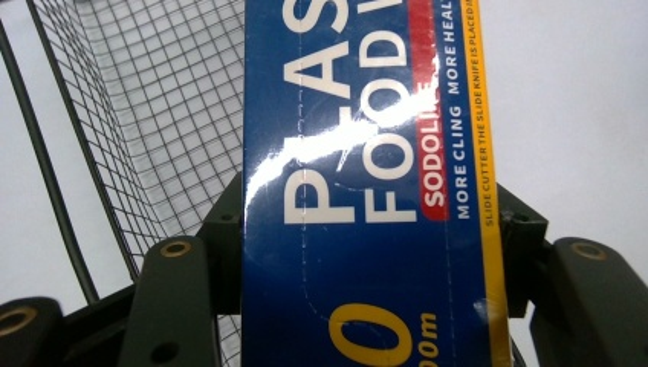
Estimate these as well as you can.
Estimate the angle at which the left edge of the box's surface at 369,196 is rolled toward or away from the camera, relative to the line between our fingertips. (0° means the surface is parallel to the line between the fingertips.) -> 5° away
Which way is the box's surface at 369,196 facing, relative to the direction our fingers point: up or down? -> up
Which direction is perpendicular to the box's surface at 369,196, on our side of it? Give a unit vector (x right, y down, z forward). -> [-0.08, -0.13, -0.99]
